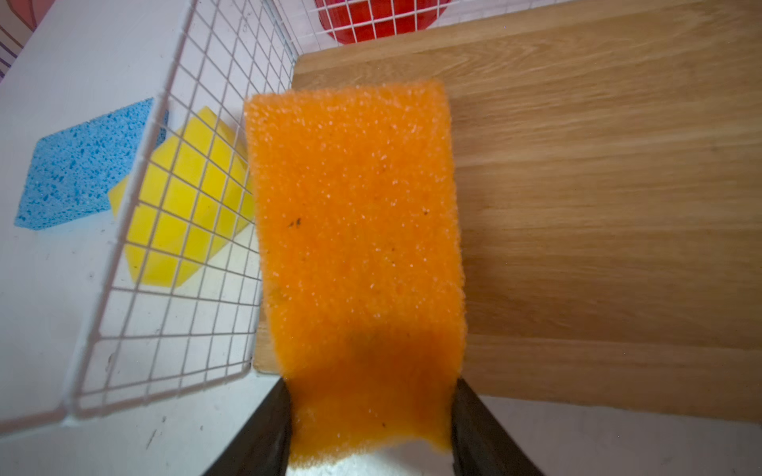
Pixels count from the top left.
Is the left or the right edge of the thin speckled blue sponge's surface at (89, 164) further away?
The left edge
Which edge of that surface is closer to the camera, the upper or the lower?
The lower edge
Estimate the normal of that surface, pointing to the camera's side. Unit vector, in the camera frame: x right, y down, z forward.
x=-0.16, y=-0.27, z=-0.95
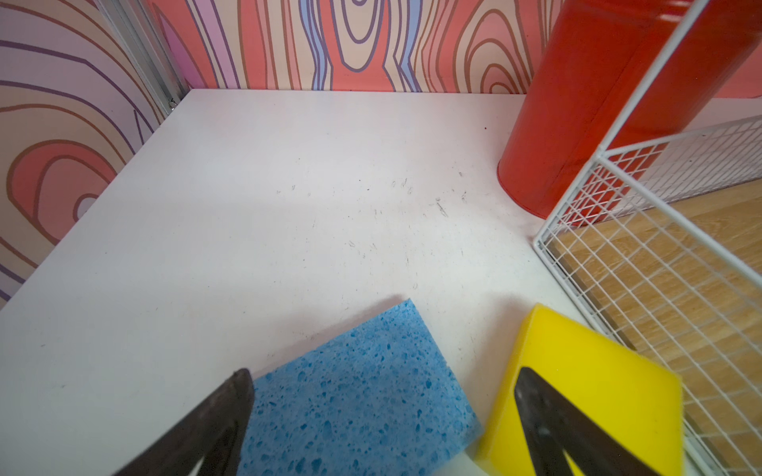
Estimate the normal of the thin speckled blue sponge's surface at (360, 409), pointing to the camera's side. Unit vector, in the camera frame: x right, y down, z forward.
x=0.02, y=-0.60, z=-0.80
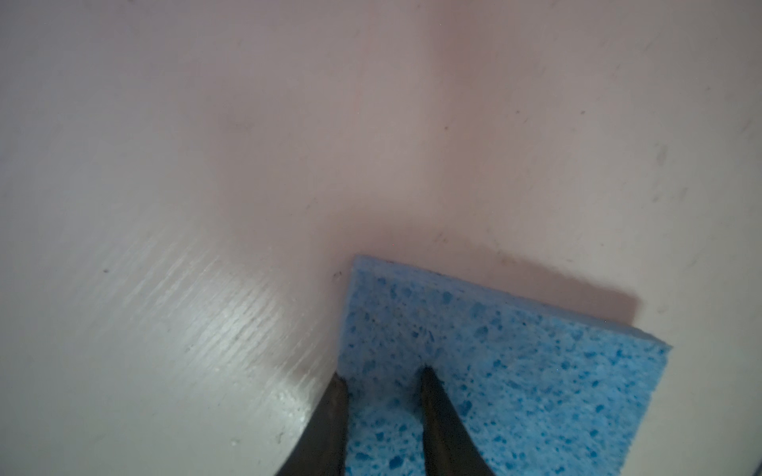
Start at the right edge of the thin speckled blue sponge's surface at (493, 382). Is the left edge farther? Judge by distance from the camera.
No
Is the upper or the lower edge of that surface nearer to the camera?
The upper edge
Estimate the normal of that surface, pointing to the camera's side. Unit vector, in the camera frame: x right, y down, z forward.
x=0.12, y=0.18, z=-0.98
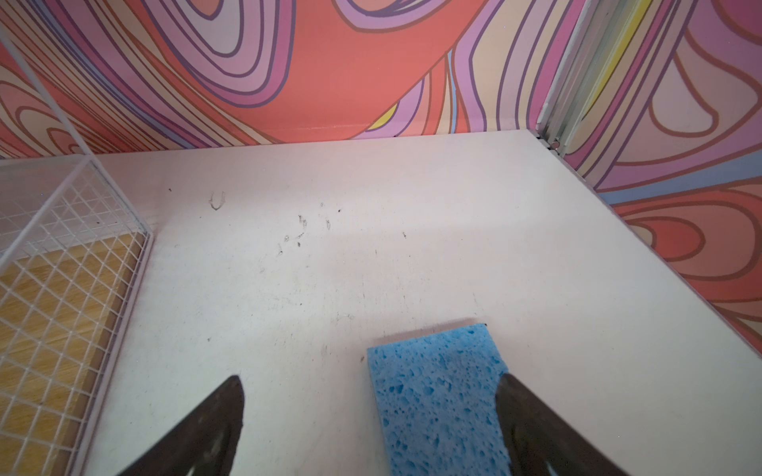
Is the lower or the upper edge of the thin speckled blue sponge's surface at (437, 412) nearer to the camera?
The lower edge
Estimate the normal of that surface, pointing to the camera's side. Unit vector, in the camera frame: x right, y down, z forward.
x=-0.02, y=-0.70, z=-0.72
